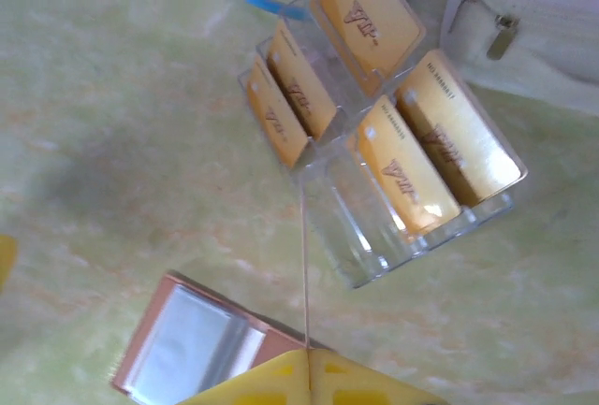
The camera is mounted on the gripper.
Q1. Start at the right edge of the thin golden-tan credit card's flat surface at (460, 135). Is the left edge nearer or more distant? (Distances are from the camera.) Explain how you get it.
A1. Normal (right, down, forward): [-0.81, 0.27, -0.52]
Result: more distant

